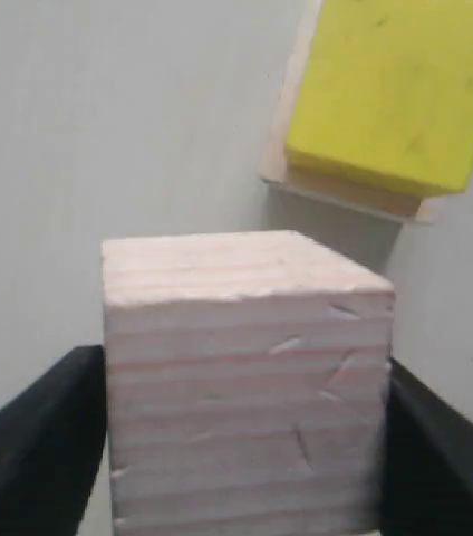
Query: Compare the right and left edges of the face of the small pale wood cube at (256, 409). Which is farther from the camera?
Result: Right
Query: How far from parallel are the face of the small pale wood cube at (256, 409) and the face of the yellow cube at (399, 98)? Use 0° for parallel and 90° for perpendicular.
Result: 22 degrees
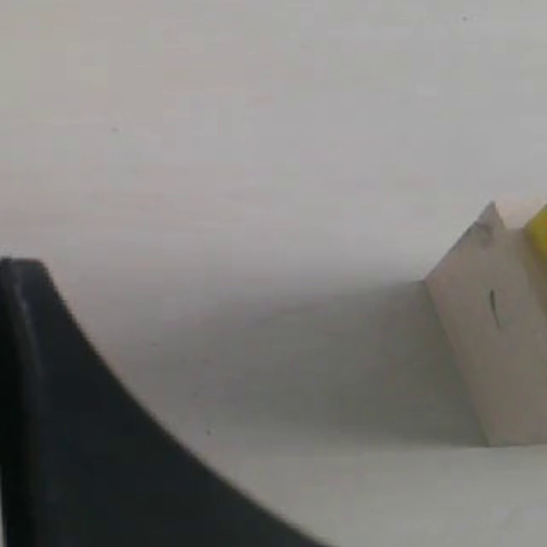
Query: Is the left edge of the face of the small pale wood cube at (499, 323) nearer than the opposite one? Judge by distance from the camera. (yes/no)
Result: No
